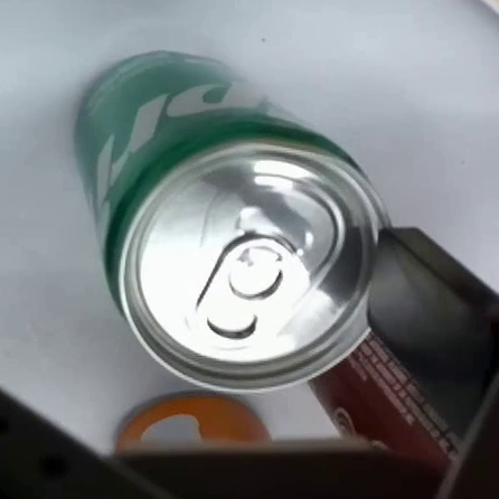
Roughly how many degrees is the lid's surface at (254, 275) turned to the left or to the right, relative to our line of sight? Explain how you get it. Normal (right, down, forward): [0.26, 0.42, -0.87]
Result: 17° to the right
